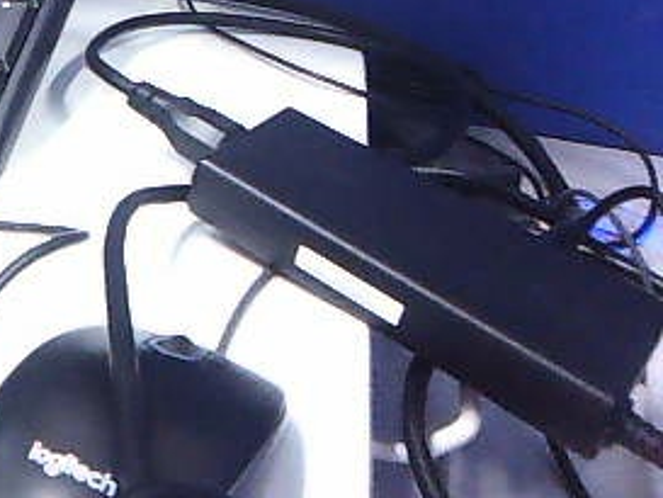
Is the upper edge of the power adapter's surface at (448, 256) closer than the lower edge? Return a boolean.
False

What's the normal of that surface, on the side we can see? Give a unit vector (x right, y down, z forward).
[0.30, -0.77, -0.56]

